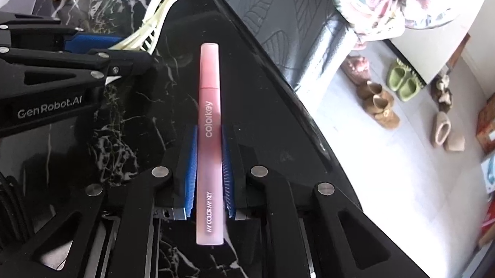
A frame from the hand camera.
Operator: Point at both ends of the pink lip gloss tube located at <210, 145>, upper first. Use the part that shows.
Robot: <209, 43> and <210, 245>
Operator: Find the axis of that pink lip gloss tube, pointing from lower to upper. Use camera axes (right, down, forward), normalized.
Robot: [-0.08, -0.95, 0.31]
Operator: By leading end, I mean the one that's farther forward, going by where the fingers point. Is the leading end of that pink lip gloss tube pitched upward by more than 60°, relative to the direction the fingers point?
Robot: no
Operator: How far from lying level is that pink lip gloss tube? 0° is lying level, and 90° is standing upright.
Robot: 3°
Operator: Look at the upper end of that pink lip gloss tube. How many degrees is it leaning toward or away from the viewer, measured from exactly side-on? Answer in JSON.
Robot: {"direction": "away", "degrees": 21}
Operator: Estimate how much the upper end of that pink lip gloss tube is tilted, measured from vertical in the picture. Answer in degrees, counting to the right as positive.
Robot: 0
